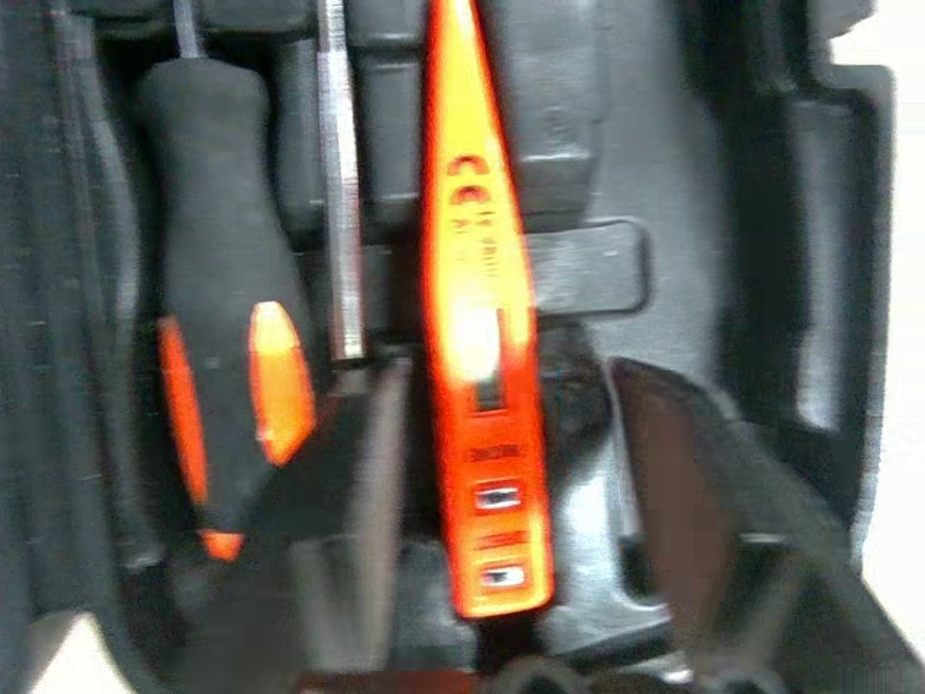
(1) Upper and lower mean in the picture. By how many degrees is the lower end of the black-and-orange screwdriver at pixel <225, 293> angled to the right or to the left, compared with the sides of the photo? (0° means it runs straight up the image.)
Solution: 6° to the right.
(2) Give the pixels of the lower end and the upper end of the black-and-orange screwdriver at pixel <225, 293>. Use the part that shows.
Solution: <252, 555> and <198, 1>
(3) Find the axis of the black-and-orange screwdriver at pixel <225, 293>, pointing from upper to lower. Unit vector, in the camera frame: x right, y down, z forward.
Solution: x=0.08, y=1.00, z=0.05
